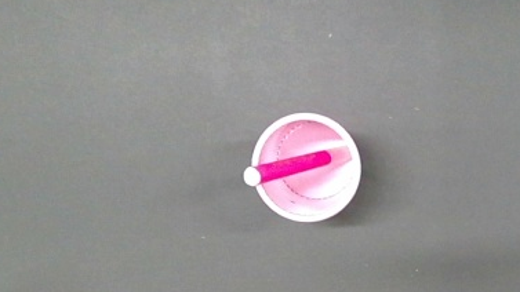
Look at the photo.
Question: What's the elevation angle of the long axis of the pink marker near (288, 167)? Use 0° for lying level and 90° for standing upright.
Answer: 52 degrees

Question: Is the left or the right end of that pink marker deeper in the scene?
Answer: right

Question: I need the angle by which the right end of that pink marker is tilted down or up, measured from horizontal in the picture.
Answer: 14 degrees up

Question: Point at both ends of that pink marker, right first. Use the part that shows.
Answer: (332, 156) and (244, 178)

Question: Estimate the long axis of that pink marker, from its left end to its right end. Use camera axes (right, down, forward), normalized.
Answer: [0.74, -0.16, 0.66]

